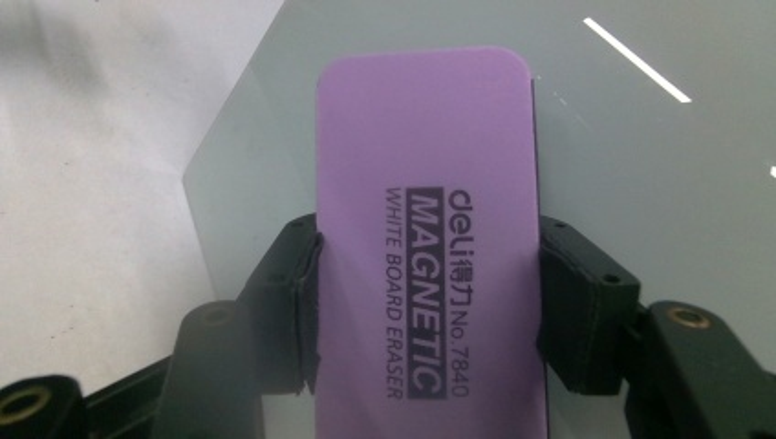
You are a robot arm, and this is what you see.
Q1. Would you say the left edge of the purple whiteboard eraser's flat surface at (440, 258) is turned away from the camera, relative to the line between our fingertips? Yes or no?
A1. Yes

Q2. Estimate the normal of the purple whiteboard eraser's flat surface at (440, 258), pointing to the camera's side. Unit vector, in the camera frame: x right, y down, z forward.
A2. x=-0.15, y=-0.06, z=-0.99

